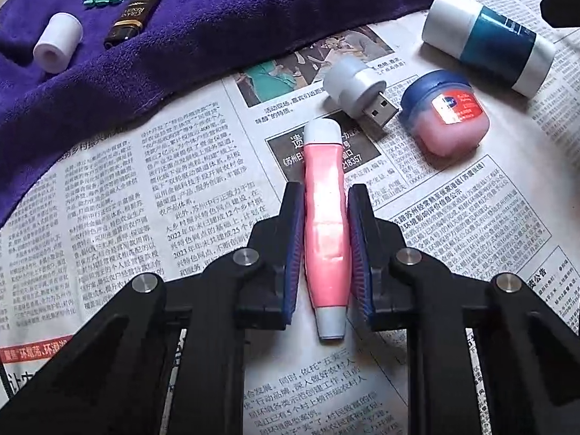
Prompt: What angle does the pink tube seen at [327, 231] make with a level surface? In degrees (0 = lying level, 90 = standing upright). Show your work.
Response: Ends: upper [324, 118]; lower [330, 342]
Axis, lower to upper (right, down, forward): [0.02, -0.96, 0.27]
Up: [-0.06, -0.33, -0.94]
Result: 3°.

